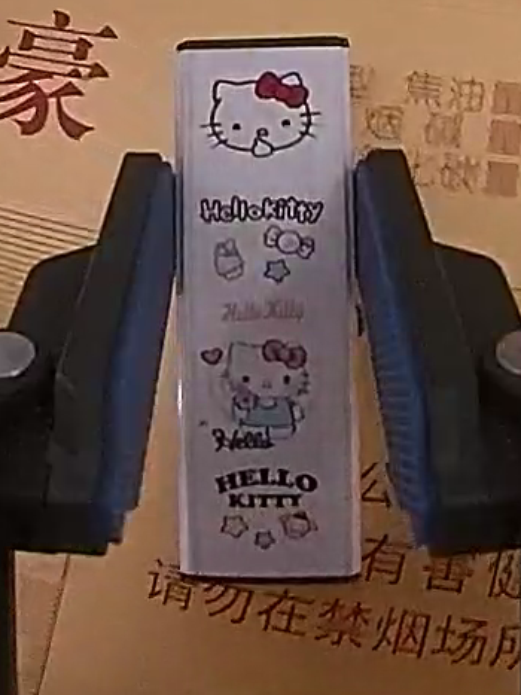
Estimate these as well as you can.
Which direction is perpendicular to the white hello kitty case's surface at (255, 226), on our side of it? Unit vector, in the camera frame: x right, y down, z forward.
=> x=-0.09, y=0.17, z=-0.98
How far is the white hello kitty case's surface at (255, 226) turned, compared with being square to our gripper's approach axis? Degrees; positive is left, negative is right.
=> 5
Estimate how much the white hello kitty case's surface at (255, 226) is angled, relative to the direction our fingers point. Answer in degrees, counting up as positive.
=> 30
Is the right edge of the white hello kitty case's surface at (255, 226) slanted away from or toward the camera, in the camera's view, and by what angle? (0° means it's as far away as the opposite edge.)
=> 5° toward the camera
